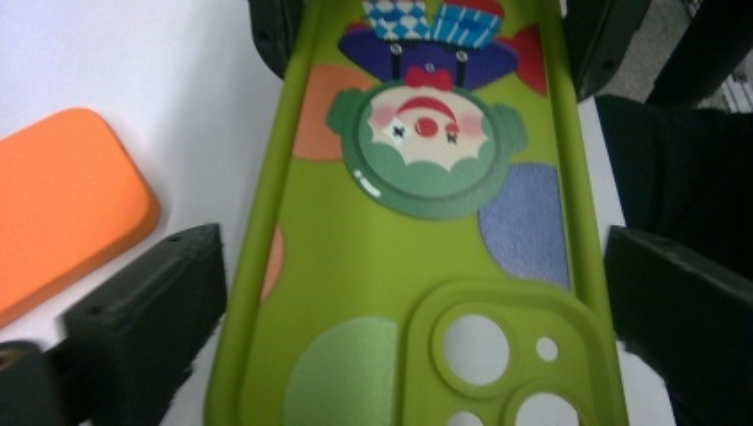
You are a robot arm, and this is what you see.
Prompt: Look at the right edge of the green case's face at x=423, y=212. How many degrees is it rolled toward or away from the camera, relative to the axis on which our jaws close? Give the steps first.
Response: Normal (right, down, forward): x=0.06, y=-0.41, z=-0.91
Line between the fingertips: x=1.00, y=0.00, z=0.00
Result: Away by 3°.

